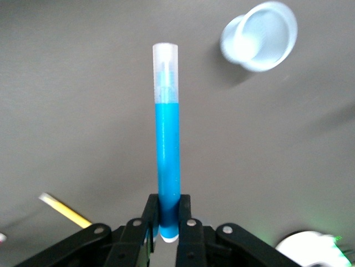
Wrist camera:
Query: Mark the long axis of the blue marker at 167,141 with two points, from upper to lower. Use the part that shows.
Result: 164,43 and 170,242
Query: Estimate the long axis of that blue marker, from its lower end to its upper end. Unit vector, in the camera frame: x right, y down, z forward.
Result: x=-0.02, y=-0.99, z=-0.16
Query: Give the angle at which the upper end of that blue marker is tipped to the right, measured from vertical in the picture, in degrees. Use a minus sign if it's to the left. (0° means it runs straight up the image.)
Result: -2
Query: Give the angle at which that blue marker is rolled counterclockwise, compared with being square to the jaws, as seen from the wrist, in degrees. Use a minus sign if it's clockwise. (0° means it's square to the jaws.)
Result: 0
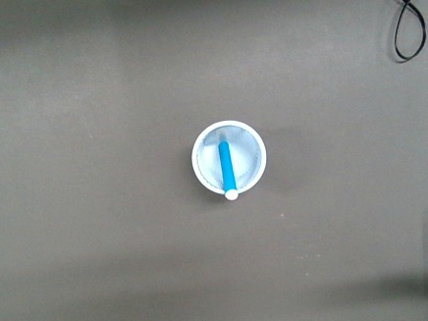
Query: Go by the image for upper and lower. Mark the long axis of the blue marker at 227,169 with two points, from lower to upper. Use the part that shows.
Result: 232,200 and 222,138
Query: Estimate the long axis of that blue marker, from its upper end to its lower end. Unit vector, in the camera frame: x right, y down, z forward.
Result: x=0.09, y=0.65, z=-0.75
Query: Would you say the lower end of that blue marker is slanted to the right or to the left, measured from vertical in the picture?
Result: right
